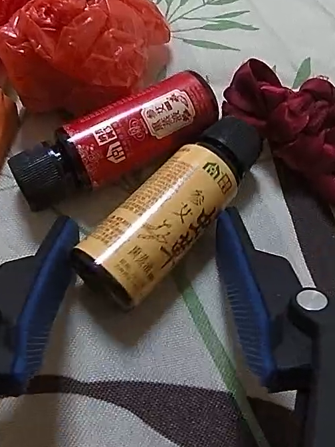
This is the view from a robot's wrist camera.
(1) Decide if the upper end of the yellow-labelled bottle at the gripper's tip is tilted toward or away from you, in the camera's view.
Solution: Away.
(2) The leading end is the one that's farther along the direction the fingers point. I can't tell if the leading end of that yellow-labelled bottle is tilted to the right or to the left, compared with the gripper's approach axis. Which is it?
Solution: Right.
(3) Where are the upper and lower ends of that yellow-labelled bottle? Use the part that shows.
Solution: x=250, y=126 and x=94, y=289
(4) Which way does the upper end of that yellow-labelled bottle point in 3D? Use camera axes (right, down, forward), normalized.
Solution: x=0.63, y=-0.67, z=0.38
